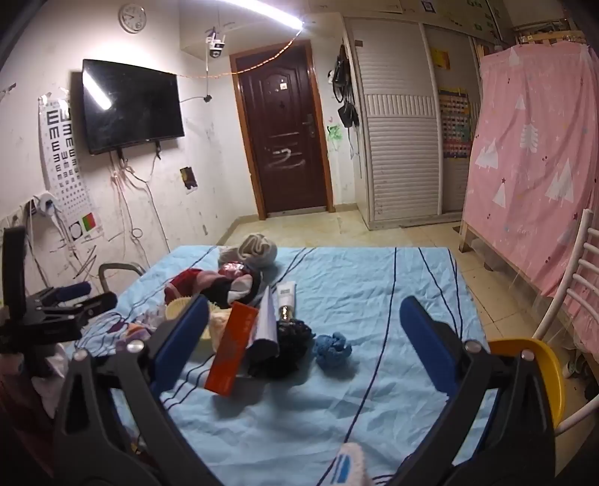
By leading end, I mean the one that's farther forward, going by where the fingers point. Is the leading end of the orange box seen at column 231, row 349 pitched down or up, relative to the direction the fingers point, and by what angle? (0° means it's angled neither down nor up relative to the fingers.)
41° up
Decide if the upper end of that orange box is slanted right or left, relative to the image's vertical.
Right
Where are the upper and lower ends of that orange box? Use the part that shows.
column 246, row 305 and column 217, row 393
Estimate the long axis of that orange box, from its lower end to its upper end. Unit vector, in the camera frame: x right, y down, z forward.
[0.24, -0.82, 0.52]
